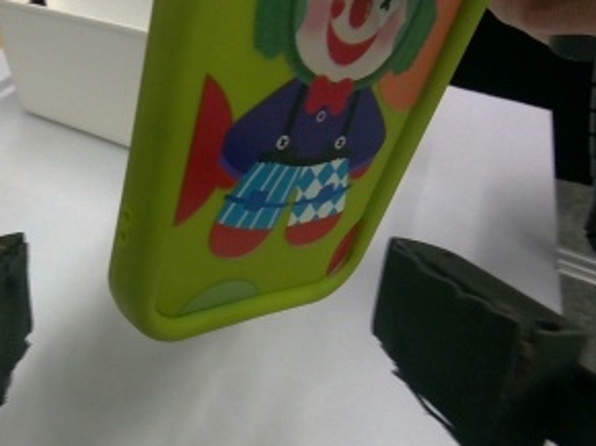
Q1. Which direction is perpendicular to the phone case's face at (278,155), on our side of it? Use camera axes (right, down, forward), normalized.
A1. [0.69, 0.49, -0.54]

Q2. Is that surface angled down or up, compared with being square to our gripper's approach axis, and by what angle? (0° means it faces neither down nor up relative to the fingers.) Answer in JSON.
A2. {"direction": "down", "degrees": 19}

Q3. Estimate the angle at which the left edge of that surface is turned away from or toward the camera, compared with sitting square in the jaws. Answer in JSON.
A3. {"direction": "toward", "degrees": 30}

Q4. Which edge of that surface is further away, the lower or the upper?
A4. the lower edge

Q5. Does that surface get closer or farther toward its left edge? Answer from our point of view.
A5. closer

